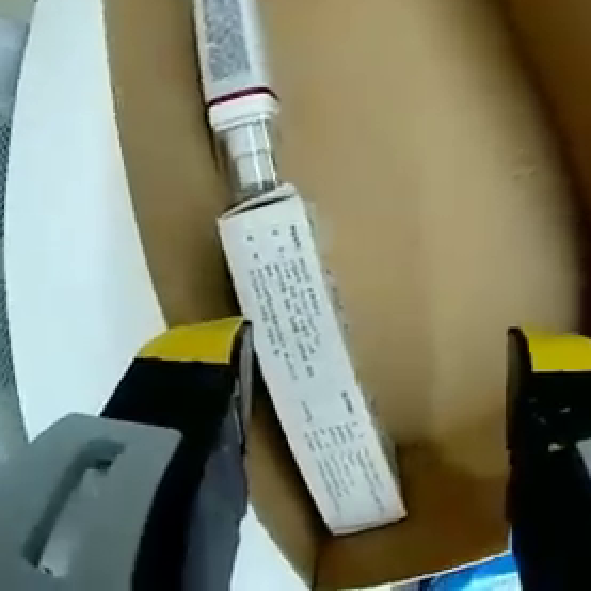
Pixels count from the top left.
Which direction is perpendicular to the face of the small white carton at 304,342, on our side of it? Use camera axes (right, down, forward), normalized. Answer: [-0.12, 0.13, -0.98]
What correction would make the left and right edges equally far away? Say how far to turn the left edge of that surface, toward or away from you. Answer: turn it 6 degrees toward me
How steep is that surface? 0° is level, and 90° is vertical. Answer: 5 degrees
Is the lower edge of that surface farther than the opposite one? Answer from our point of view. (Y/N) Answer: Y
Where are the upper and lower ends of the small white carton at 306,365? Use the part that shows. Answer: 256,192 and 370,529
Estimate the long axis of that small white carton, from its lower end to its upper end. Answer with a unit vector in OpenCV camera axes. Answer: [-0.26, -0.96, -0.09]
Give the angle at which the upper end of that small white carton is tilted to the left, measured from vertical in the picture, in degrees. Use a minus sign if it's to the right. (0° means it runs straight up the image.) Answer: 19
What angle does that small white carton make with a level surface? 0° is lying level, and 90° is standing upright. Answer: 0 degrees
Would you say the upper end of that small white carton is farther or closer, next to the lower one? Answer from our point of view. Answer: closer
